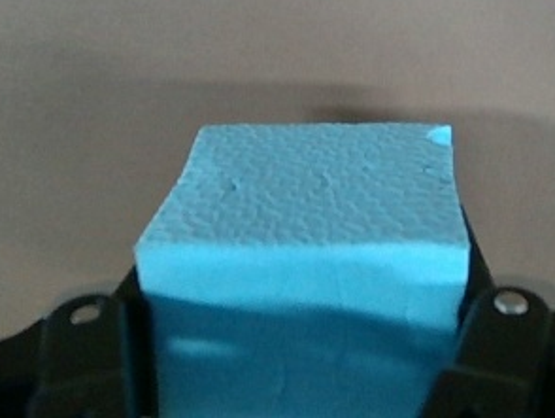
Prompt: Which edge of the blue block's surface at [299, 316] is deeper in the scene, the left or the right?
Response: left

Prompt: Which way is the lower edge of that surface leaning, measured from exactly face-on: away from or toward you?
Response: away

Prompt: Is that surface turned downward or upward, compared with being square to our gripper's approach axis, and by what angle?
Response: down by 5 degrees

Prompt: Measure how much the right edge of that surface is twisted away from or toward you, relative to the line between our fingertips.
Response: toward by 3 degrees

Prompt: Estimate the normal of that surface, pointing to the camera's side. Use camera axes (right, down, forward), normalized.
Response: [-0.15, 0.50, -0.85]

